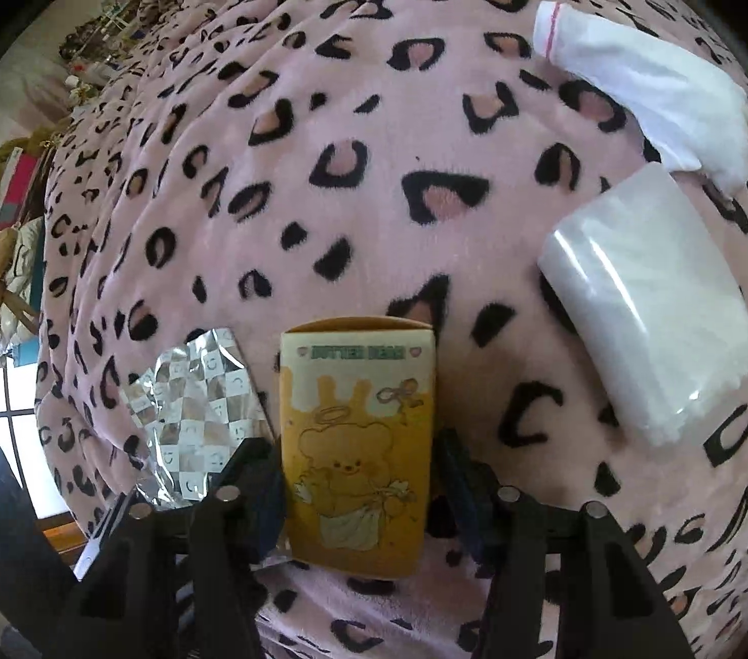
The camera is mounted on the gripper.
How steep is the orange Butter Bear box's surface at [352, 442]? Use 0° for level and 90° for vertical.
12°
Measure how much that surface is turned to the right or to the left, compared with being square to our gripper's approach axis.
10° to the left
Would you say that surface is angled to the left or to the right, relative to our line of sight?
to the left
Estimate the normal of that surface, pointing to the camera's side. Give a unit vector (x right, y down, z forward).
x=-0.13, y=-0.12, z=-0.98
